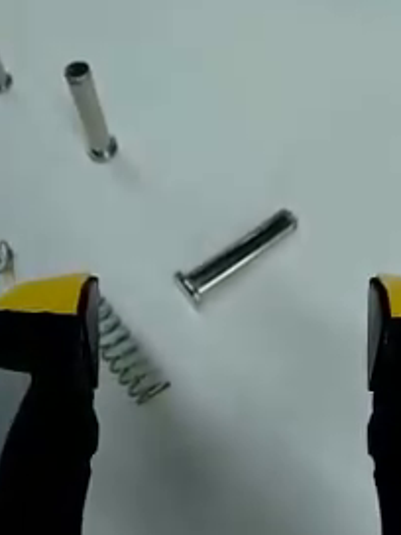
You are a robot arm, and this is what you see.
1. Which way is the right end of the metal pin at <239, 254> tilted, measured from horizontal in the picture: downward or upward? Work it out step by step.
Ends: right <294, 215>; left <183, 292>
Result: Up
